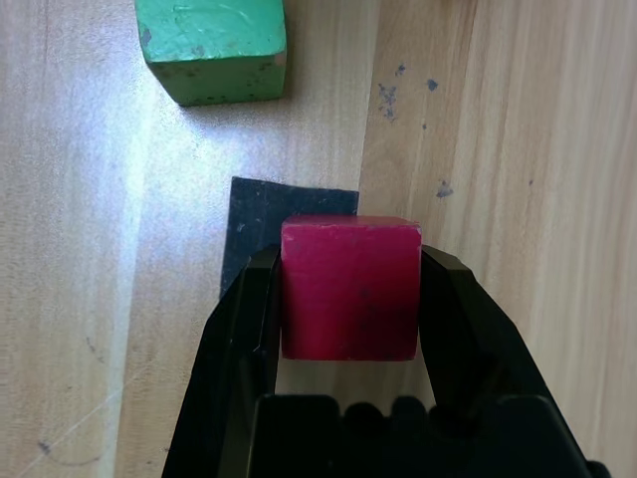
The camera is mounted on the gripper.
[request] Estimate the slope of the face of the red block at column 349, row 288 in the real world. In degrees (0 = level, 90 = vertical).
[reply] 9°.
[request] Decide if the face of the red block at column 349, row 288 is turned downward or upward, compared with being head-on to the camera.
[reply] Down.
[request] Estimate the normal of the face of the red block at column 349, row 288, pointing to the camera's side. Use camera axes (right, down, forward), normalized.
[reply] x=-0.01, y=0.13, z=-0.99
